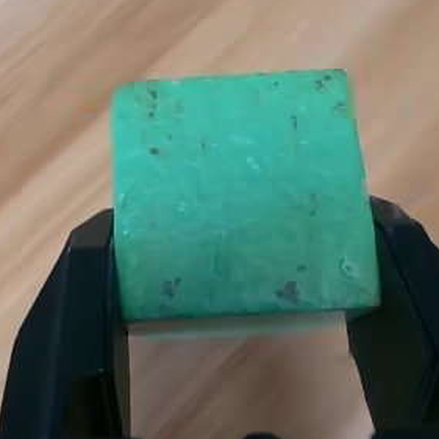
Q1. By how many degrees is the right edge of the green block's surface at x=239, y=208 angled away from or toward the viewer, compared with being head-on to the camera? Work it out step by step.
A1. Normal (right, down, forward): [0.00, -0.28, -0.96]
Result: away from the viewer by 2°

